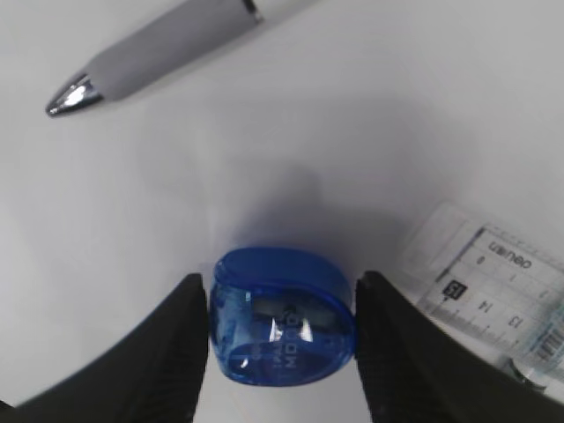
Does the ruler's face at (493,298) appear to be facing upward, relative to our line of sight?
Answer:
No.
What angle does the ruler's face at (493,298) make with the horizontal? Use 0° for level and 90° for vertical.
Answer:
2 degrees.
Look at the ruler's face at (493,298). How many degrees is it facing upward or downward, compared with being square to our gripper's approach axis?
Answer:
Up by 1 degree.
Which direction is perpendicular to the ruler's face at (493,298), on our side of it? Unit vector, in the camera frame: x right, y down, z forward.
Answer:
x=-0.03, y=0.43, z=-0.90
